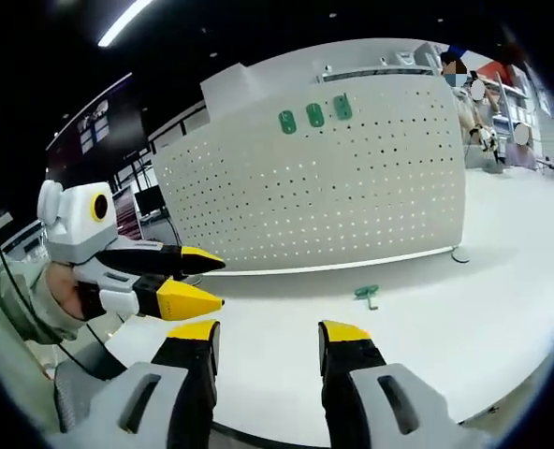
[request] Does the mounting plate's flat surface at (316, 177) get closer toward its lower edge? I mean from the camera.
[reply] Nope
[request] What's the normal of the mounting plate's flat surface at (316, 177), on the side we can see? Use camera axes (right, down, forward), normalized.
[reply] [-0.26, 0.40, -0.88]
